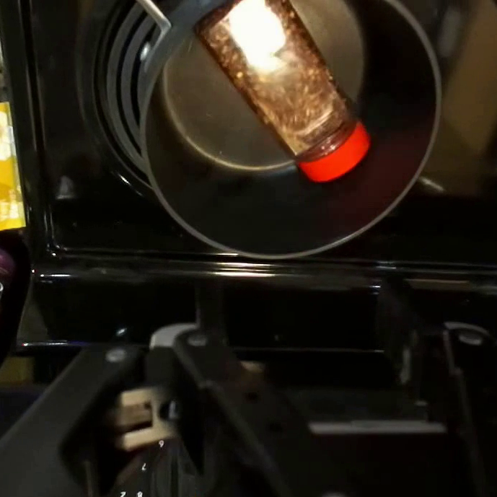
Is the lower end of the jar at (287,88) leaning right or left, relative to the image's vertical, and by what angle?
right by 37°
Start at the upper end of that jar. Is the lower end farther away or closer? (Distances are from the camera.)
farther away
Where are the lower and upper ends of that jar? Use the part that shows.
(349,170) and (221,0)
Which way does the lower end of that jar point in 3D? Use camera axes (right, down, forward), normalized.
(0.61, 0.62, 0.49)
